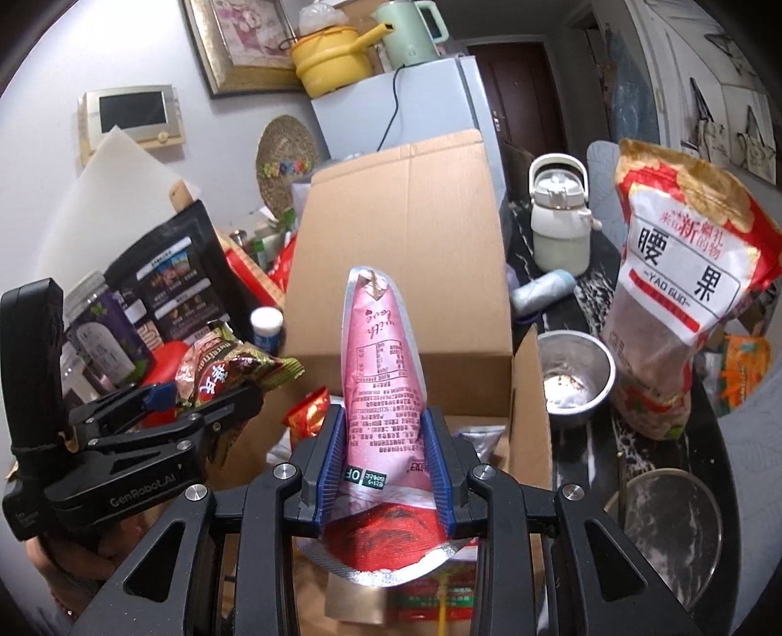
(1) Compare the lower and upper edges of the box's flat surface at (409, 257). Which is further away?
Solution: The upper edge.
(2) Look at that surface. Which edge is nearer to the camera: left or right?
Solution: The right edge.
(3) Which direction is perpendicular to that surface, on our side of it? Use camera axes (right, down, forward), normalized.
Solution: [-0.37, -0.27, -0.89]
